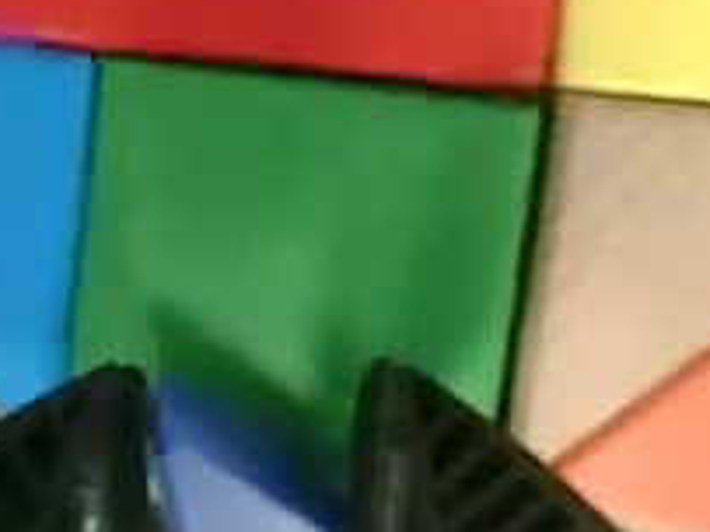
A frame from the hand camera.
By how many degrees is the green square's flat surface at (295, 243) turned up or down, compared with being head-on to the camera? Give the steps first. Normal (right, down, forward): (0.05, 0.28, -0.96)
Result: Down by 16°.
